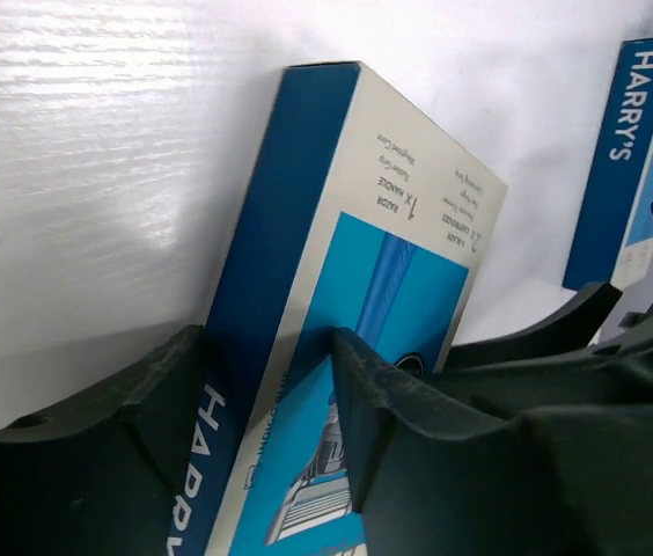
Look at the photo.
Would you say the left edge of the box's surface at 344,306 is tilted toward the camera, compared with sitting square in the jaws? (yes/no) Yes.
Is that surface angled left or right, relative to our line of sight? Right.
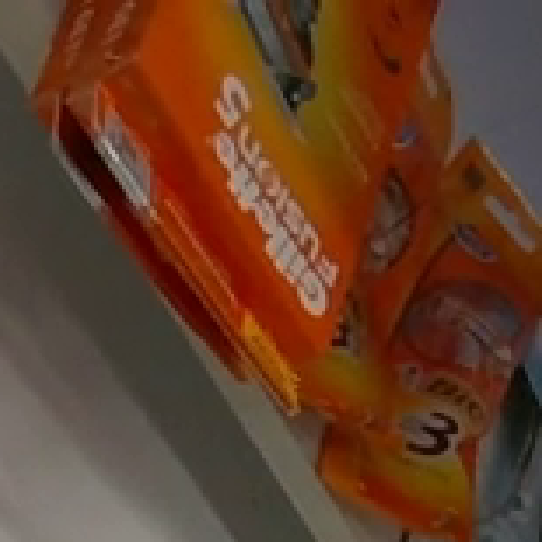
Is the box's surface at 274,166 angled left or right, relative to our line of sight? Right.
